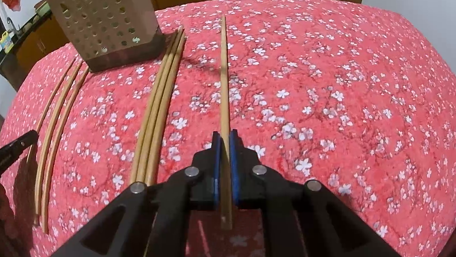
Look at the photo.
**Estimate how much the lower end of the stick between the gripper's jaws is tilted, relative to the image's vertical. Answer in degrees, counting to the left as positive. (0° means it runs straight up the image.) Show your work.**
Ends: lower (226, 229); upper (223, 15)
Result: -1

